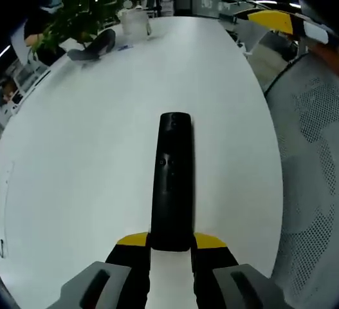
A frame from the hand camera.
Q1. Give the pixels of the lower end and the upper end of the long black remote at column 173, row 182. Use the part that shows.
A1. column 171, row 251 and column 175, row 112

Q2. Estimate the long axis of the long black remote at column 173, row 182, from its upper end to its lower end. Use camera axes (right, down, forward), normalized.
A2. (-0.04, 0.93, -0.37)

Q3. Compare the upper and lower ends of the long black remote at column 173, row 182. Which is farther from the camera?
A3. upper

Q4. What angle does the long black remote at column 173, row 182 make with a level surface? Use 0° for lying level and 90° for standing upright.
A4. 3°

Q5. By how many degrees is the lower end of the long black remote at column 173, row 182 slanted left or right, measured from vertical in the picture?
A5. left by 2°

